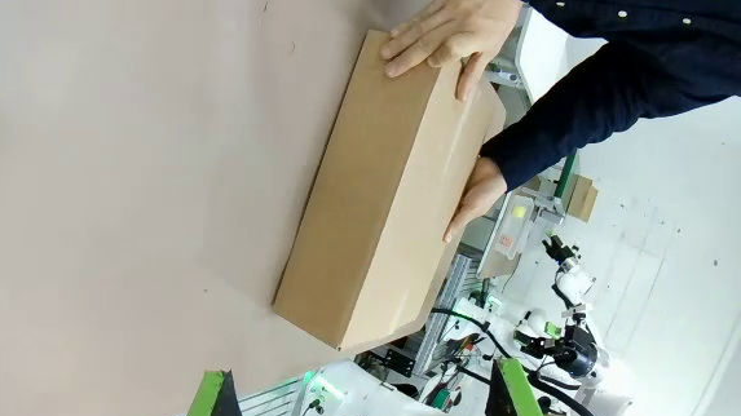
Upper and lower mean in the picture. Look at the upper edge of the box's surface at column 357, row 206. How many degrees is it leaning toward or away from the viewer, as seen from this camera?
Away by 4 degrees
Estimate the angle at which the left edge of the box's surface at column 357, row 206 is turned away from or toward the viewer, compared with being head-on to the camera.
Away by 28 degrees
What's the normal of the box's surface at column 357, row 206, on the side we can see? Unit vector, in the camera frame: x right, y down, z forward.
[-0.45, -0.06, -0.89]
